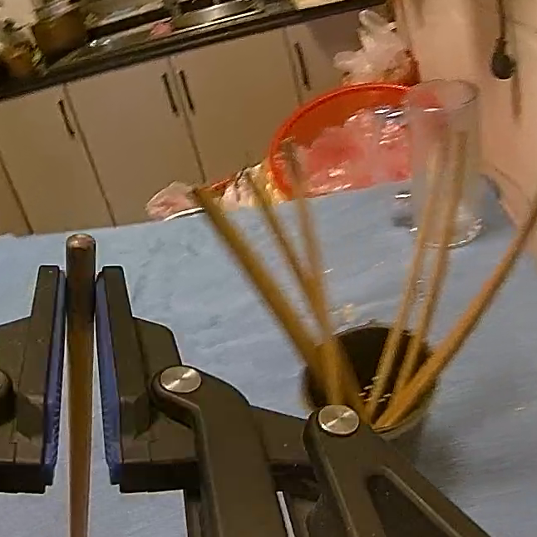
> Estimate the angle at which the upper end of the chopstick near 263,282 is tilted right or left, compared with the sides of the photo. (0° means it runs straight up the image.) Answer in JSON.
{"direction": "left", "degrees": 34}
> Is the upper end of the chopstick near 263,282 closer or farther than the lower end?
closer
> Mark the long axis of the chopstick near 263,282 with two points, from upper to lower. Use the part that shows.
196,186 and 326,379
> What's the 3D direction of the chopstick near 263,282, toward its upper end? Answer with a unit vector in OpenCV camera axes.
x=-0.51, y=-0.74, z=-0.43
